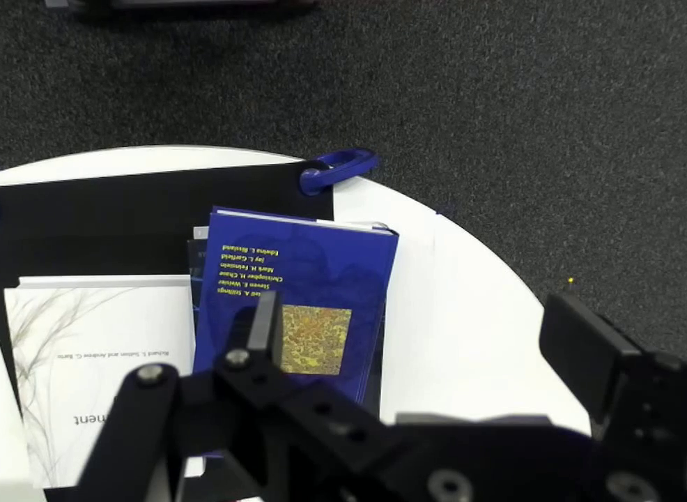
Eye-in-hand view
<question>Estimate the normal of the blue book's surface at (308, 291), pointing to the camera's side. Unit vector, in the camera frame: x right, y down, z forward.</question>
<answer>x=0.24, y=0.29, z=-0.93</answer>
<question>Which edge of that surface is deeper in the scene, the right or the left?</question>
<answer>right</answer>
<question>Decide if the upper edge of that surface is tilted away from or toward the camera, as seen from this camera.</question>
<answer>toward</answer>
